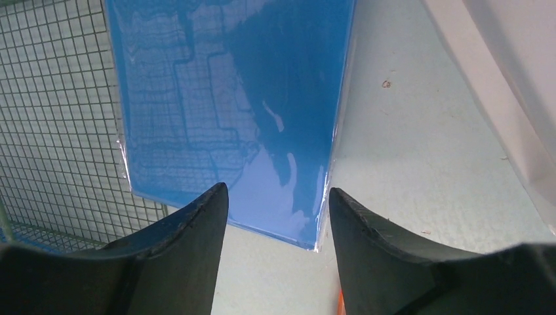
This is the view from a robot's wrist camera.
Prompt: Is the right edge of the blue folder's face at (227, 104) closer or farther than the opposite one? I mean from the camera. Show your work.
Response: Normal (right, down, forward): (-0.35, 0.31, -0.88)
Result: closer

